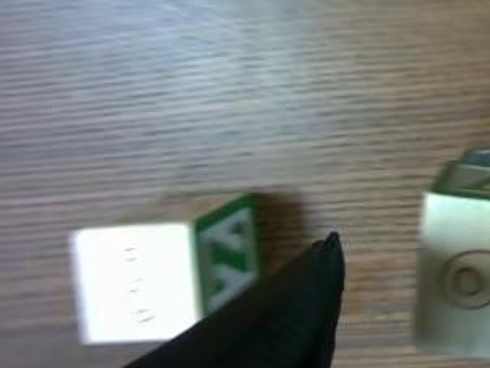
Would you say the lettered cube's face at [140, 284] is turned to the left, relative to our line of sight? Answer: Yes
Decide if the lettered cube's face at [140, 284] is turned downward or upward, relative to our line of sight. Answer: Downward
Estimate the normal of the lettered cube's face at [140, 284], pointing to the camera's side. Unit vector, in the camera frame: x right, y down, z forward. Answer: x=-0.45, y=0.22, z=-0.87
